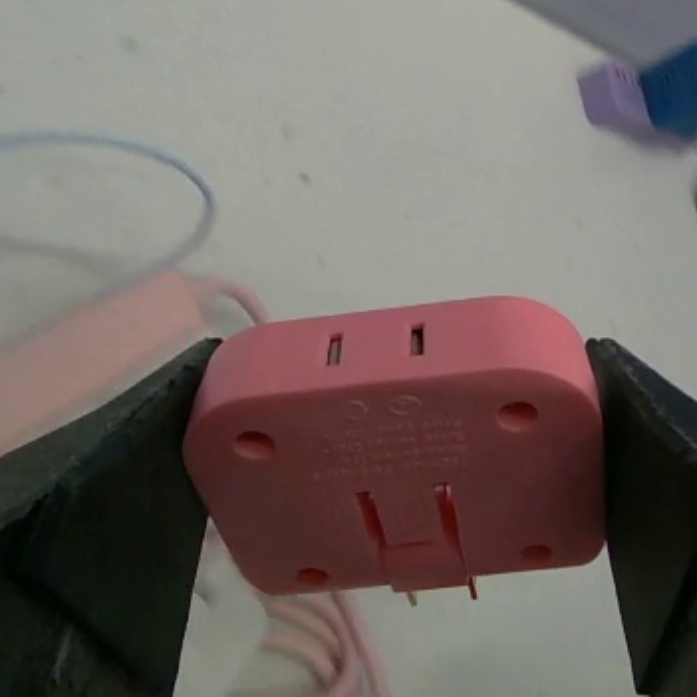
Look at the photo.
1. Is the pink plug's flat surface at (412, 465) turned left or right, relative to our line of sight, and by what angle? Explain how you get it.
Normal (right, down, forward): [-0.09, 0.67, -0.74]
Result: left by 2 degrees
